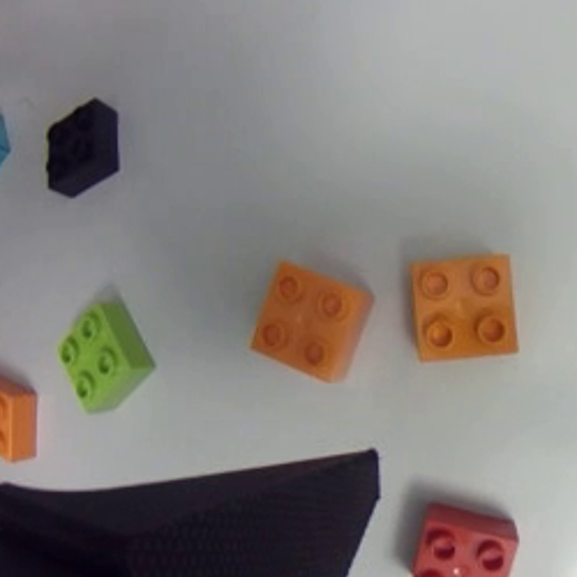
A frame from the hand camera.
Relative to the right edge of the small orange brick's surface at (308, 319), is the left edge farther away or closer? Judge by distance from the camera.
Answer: farther away
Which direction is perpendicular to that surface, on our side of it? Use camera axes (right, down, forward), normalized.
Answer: x=-0.36, y=-0.10, z=-0.93
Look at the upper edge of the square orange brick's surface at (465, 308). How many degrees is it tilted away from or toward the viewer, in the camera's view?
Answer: 2° away from the viewer
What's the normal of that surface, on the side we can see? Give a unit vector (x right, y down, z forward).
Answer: x=-0.34, y=-0.08, z=-0.94
